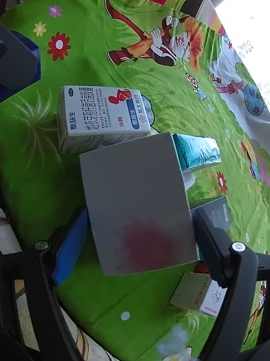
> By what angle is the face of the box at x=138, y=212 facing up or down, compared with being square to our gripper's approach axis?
Up by 25 degrees.
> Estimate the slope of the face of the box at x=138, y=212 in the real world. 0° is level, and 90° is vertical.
41 degrees.
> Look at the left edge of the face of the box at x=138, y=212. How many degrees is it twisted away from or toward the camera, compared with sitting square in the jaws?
Away by 6 degrees.
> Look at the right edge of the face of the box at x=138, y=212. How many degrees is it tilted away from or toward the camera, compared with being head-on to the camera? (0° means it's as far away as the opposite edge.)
Toward by 6 degrees.
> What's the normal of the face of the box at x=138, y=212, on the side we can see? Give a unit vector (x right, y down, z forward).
x=-0.13, y=-0.07, z=-0.99
